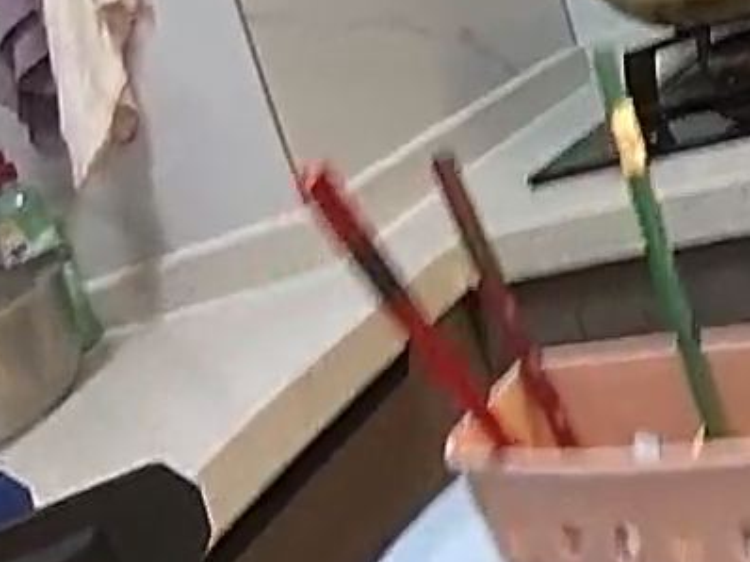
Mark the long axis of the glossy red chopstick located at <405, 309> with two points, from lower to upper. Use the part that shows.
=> <508, 450> and <307, 166>
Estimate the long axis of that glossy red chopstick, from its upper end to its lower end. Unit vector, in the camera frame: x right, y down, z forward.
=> (0.52, 0.70, 0.49)
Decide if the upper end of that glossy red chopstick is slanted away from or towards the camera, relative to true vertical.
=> towards
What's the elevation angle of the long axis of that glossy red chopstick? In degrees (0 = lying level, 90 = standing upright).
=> 70 degrees
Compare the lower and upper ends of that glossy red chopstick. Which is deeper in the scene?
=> lower
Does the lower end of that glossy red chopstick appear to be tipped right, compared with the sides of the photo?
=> yes
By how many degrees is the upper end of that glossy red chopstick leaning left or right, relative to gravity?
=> left by 12 degrees
